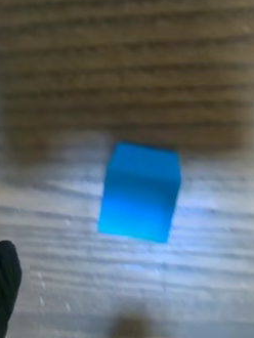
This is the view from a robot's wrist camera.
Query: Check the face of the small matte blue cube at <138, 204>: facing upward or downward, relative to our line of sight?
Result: Downward
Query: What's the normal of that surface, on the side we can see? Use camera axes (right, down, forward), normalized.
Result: x=-0.07, y=0.38, z=-0.92
